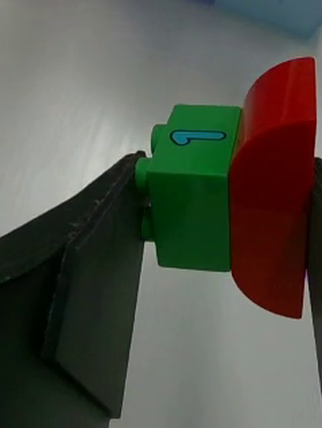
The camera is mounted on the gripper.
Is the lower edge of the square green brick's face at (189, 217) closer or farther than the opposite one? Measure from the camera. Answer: farther
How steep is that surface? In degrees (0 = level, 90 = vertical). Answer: 53°
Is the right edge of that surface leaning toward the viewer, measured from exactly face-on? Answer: yes
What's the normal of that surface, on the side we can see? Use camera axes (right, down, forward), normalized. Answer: x=-0.28, y=0.63, z=-0.73
